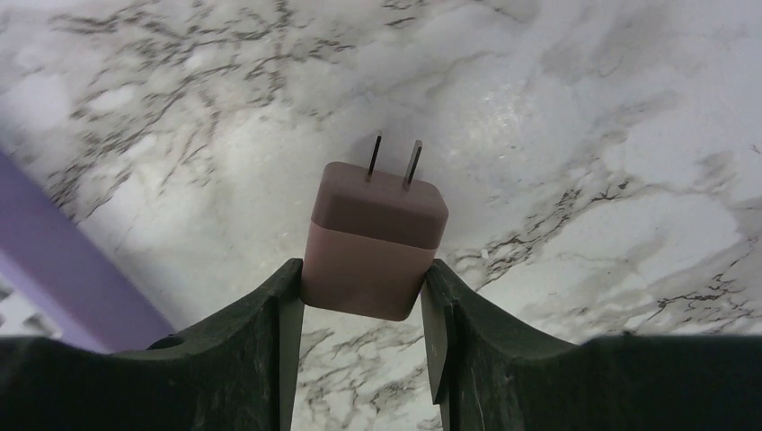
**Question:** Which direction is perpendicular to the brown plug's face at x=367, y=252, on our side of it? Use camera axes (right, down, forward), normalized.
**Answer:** x=0.05, y=0.41, z=-0.91

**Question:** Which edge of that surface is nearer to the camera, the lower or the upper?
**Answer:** upper

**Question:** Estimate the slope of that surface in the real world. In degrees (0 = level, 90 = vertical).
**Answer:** 3°

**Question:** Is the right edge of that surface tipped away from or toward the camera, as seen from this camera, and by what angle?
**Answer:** 1° away

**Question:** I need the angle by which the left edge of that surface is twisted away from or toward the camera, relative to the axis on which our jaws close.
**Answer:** 3° toward

